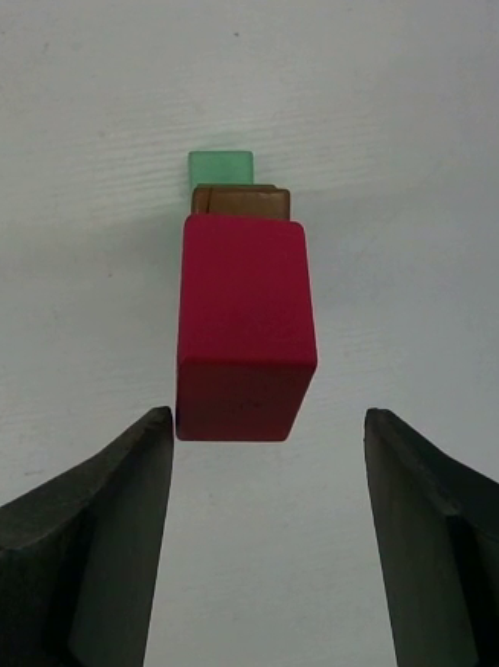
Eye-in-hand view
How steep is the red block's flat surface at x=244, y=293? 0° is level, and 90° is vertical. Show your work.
Normal (right, down, forward): x=0.11, y=-0.55, z=-0.83
Up: x=0.11, y=0.20, z=-0.97
Result: 45°
